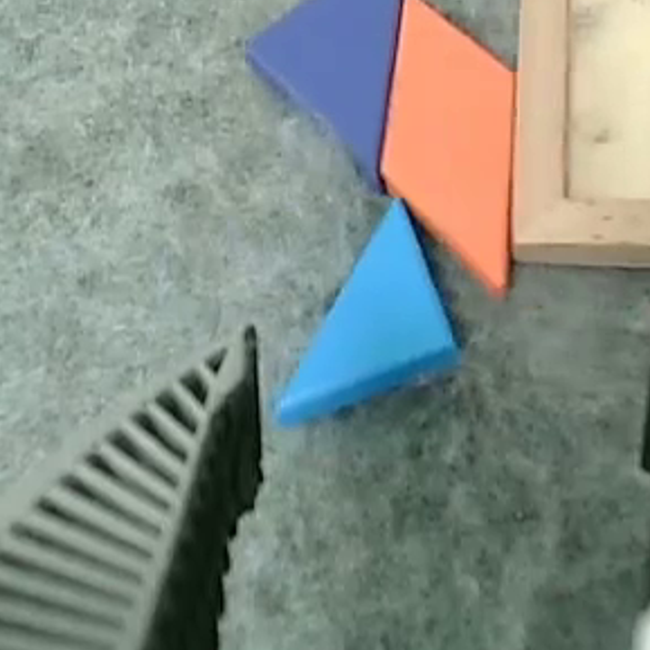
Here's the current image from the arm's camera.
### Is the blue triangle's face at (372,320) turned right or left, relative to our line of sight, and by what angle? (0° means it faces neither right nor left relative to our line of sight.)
15 deg left.

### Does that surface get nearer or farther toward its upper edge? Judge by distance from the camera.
Farther.

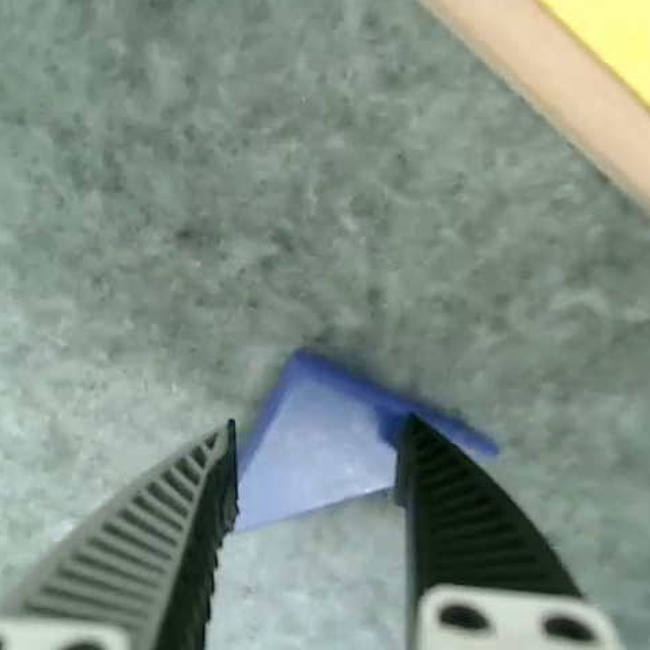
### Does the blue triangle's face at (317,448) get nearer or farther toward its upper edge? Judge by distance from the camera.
Nearer.

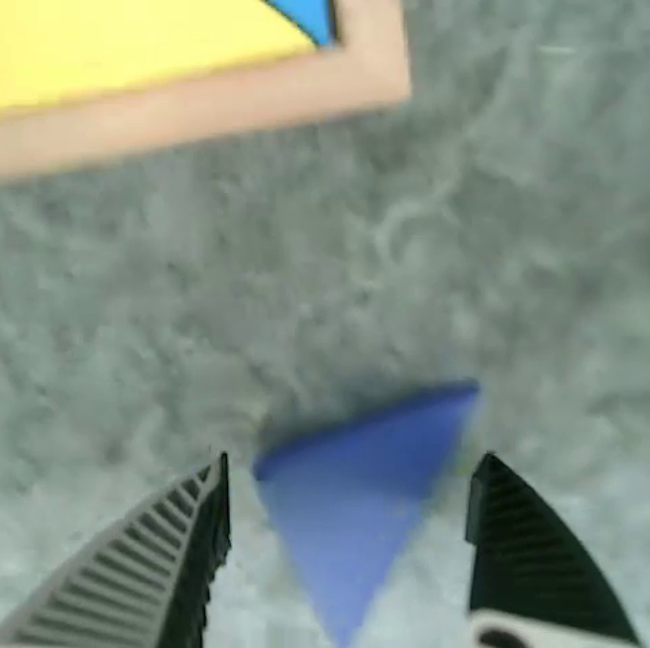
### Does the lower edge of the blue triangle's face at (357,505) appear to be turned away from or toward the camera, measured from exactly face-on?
Away from the camera.

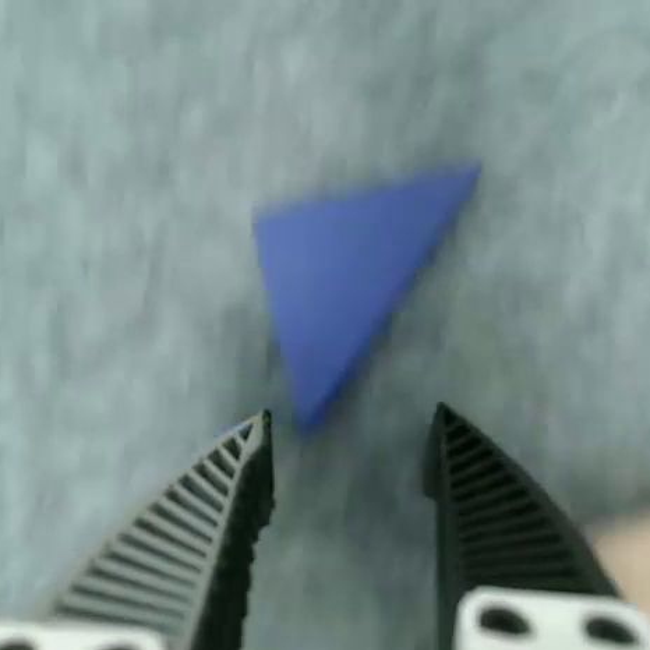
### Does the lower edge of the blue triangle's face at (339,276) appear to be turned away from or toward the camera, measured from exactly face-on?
Toward the camera.

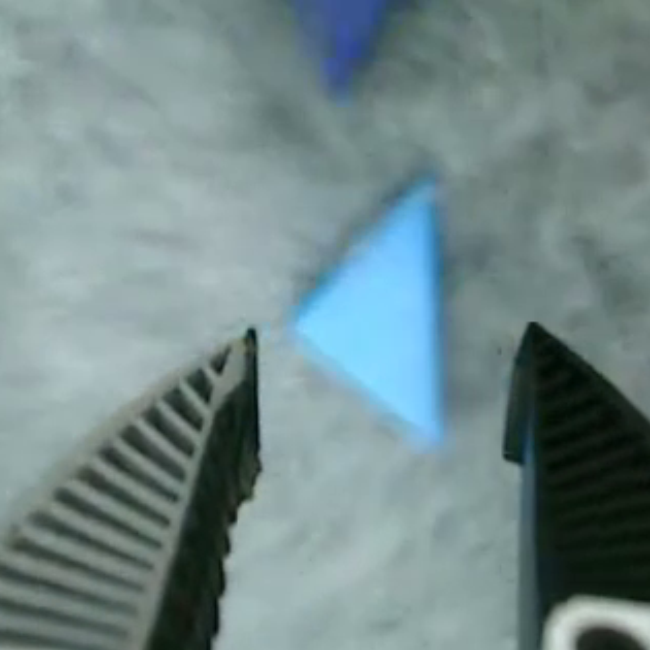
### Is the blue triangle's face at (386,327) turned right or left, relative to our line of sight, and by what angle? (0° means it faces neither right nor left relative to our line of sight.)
2 deg left.

